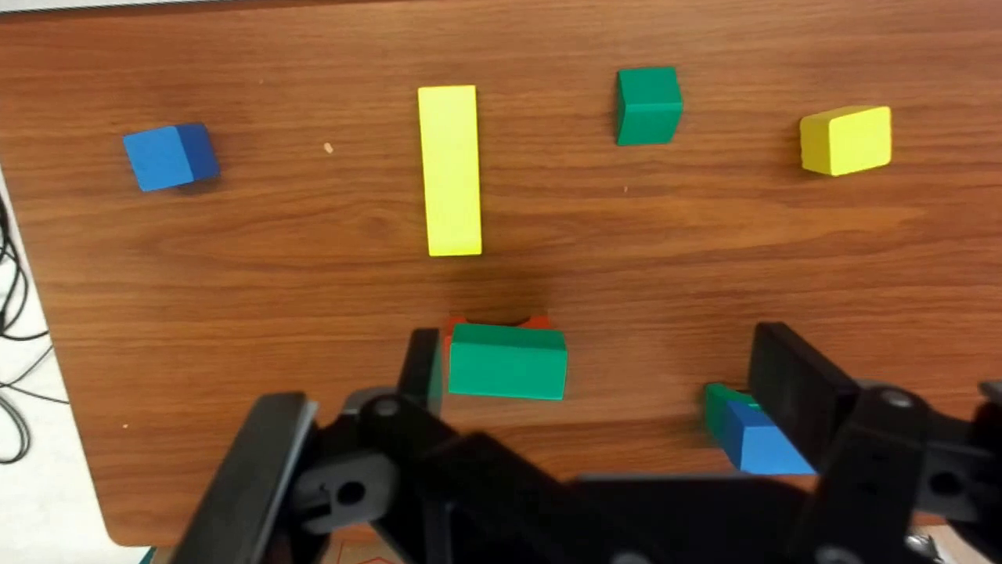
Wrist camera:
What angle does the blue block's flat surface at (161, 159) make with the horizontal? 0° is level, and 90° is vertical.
4 degrees
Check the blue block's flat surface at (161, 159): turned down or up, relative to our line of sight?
Down
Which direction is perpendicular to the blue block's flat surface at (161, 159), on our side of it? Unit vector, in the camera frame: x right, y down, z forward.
(0.05, 0.30, -0.95)
